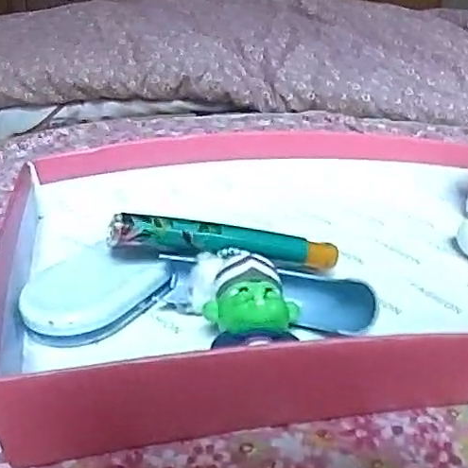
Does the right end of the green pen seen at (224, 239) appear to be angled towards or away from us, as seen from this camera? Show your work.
Ends: right (337, 258); left (109, 228)
Axis, left to right (right, down, forward): (0.95, 0.14, 0.29)
Result: Away.

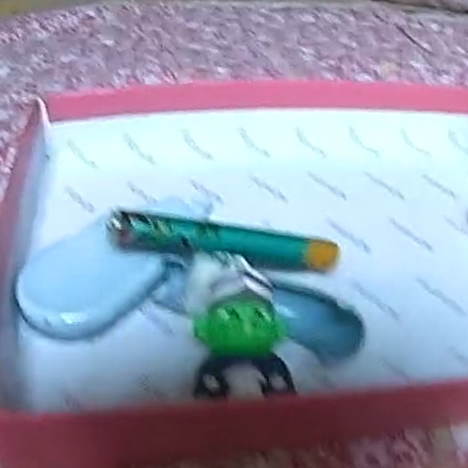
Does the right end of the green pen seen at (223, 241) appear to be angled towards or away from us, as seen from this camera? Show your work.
Ends: right (337, 259); left (108, 225)
Axis, left to right (right, down, forward): (0.95, 0.15, 0.25)
Result: Away.

